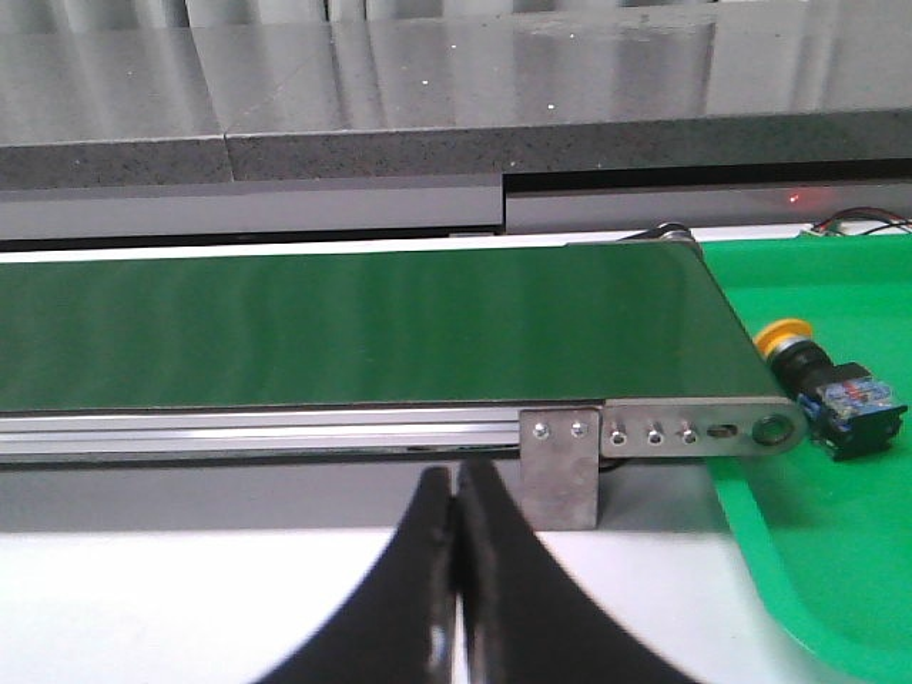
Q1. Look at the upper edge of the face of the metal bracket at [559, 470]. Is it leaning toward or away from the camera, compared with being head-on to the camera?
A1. toward the camera

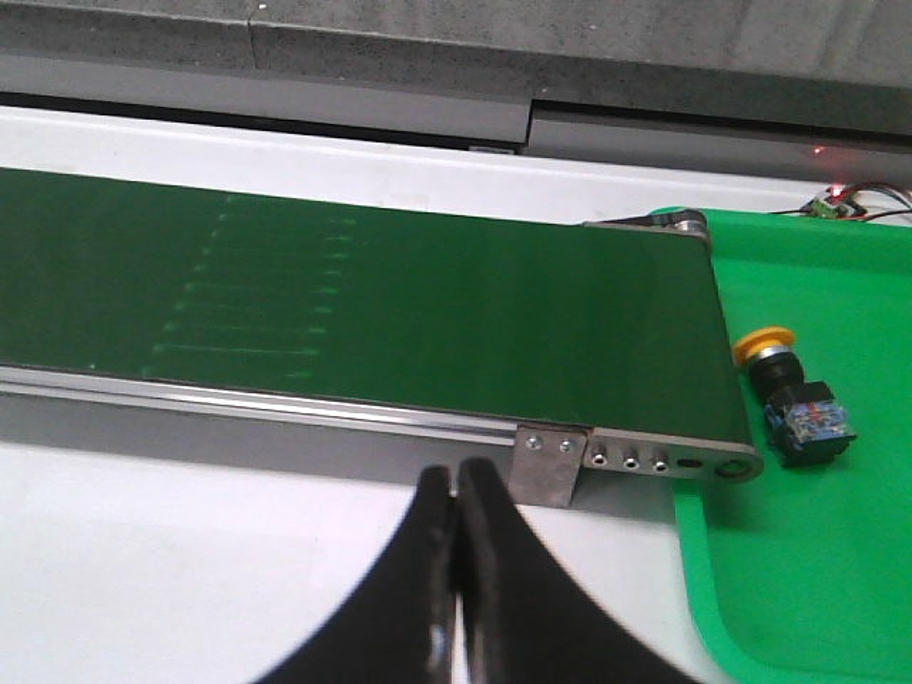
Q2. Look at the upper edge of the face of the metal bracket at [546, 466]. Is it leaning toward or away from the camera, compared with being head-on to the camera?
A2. toward the camera

